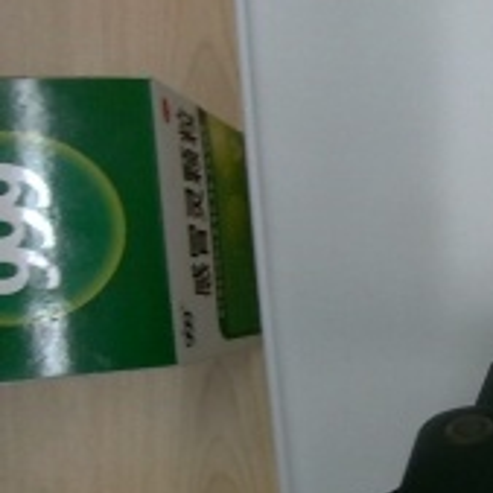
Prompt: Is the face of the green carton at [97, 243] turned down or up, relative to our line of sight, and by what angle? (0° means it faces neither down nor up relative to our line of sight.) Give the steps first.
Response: Normal (right, down, forward): (-0.29, -0.05, -0.96)
Result: Up by 3°.

